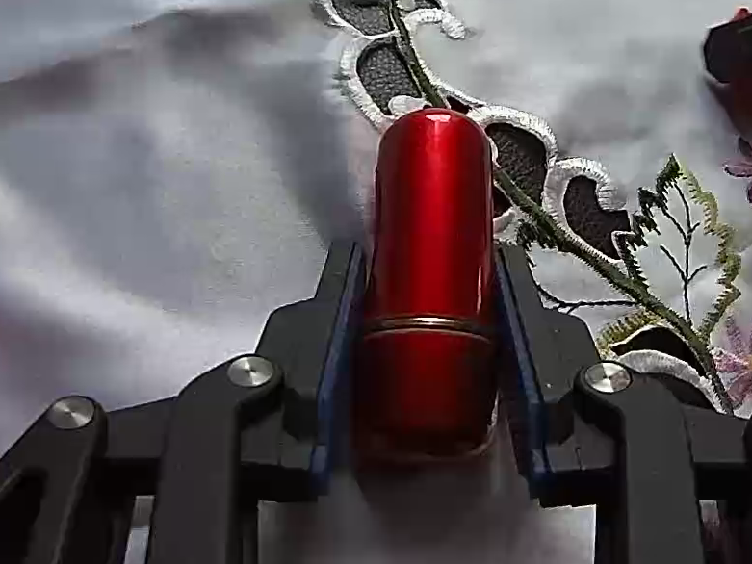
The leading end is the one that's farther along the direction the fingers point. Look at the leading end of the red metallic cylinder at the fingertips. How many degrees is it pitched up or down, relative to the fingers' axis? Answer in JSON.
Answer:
{"direction": "up", "degrees": 38}
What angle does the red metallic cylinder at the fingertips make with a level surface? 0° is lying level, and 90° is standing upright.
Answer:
1 deg
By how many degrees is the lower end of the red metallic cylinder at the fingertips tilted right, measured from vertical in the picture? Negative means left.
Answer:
-3
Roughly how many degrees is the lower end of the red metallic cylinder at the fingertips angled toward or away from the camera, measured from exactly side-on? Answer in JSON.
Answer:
{"direction": "toward", "degrees": 21}
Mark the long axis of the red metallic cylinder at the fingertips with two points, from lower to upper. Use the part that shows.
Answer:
(421,462) and (439,109)
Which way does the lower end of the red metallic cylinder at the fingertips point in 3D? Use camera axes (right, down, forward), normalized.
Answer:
(-0.09, 0.94, -0.34)
